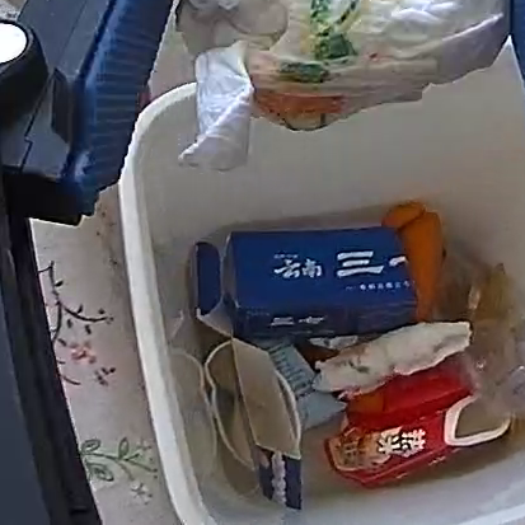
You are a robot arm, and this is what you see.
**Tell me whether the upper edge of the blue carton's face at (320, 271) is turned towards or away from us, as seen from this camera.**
away

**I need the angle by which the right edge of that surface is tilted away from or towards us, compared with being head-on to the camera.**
6 degrees away

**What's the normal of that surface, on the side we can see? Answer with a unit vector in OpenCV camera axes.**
x=0.04, y=-0.40, z=-0.92

